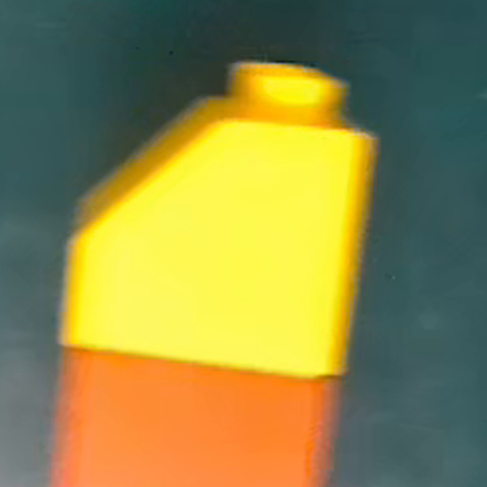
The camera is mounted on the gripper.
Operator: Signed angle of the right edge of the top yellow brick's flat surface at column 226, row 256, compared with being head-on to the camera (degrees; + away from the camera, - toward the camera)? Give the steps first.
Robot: Normal (right, down, forward): x=0.09, y=0.18, z=-0.98
Result: 5
